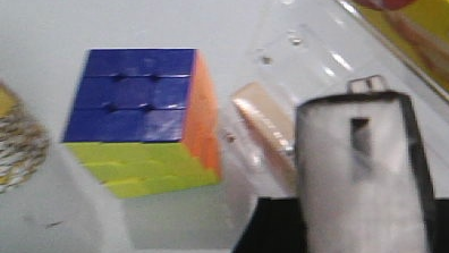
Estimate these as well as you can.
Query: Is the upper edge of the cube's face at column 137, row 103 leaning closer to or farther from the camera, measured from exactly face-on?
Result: farther from the camera
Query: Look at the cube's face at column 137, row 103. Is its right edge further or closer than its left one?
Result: closer
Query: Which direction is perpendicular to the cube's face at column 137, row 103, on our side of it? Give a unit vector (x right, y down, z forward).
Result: x=-0.21, y=-0.50, z=-0.84
